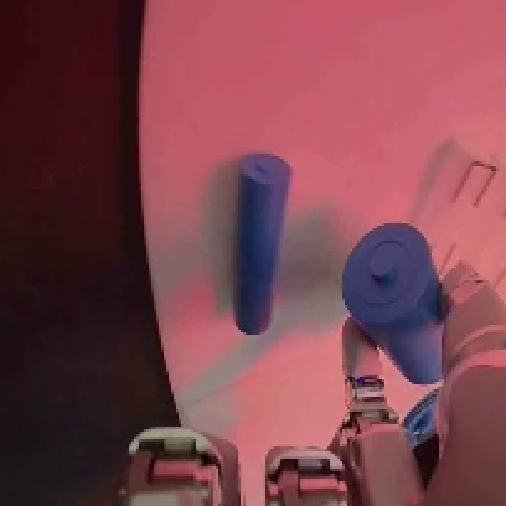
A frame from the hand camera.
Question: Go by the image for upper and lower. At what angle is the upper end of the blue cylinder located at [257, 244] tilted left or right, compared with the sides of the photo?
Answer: 5 degrees right

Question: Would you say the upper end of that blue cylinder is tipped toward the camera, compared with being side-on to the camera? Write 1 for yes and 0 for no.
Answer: 1

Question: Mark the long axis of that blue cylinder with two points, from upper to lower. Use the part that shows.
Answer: [268, 154] and [251, 333]

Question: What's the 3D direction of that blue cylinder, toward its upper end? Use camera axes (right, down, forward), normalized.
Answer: [0.07, -0.79, -0.61]

